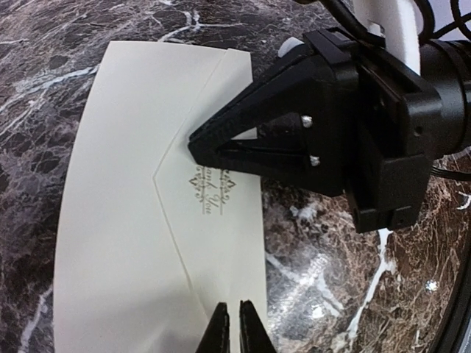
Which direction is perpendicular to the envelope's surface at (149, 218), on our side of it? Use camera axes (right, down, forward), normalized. x=0.24, y=-0.37, z=-0.90
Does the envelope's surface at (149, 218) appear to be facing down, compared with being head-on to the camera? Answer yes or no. no
